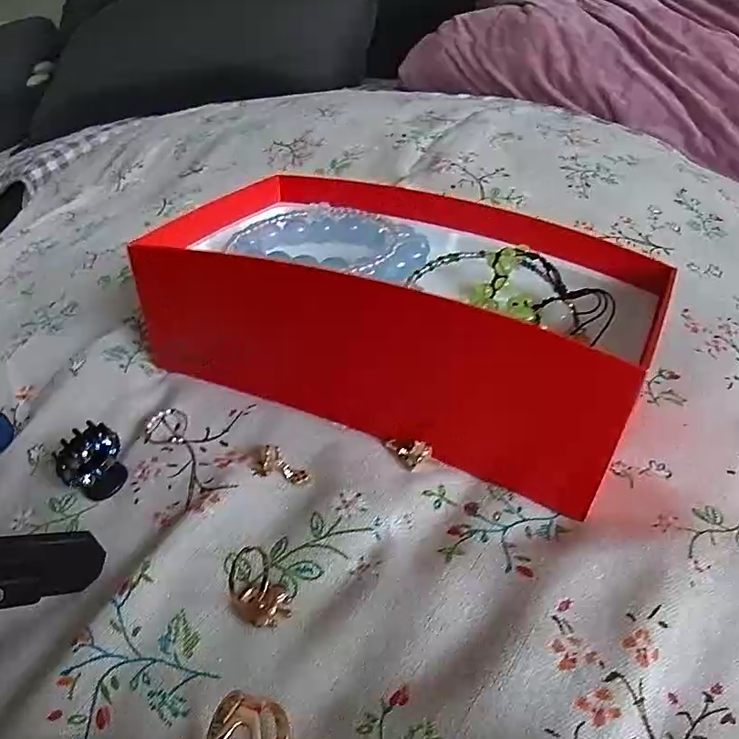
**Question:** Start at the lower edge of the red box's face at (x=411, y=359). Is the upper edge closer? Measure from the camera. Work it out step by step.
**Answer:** Normal (right, down, forward): [-0.49, 0.46, -0.74]
Result: yes

